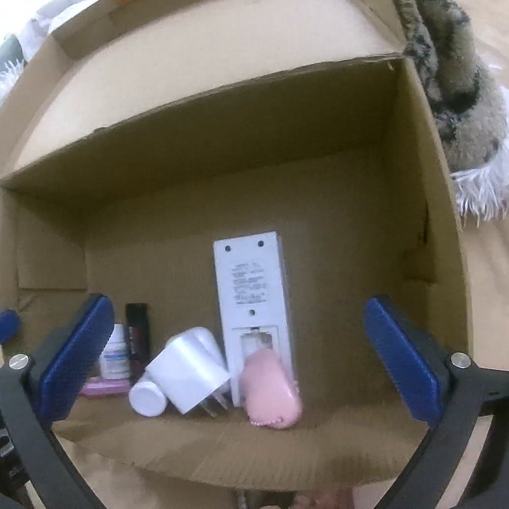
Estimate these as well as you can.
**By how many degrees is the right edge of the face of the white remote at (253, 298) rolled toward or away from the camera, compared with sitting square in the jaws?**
Toward by 18 degrees.

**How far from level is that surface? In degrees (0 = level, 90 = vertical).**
20 degrees.

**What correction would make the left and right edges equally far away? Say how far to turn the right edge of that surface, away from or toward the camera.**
Turn it away from the camera by 16 degrees.

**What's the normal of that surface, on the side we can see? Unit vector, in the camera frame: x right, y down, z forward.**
x=-0.27, y=-0.03, z=-0.96

